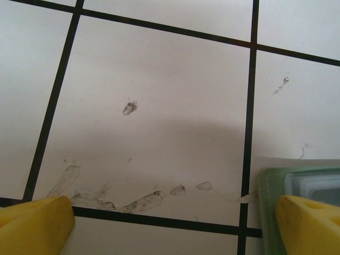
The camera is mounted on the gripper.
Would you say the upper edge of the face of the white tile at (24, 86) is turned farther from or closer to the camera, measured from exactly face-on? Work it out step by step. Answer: Normal (right, down, forward): (0.12, -0.20, -0.97)
Result: Farther from the camera.
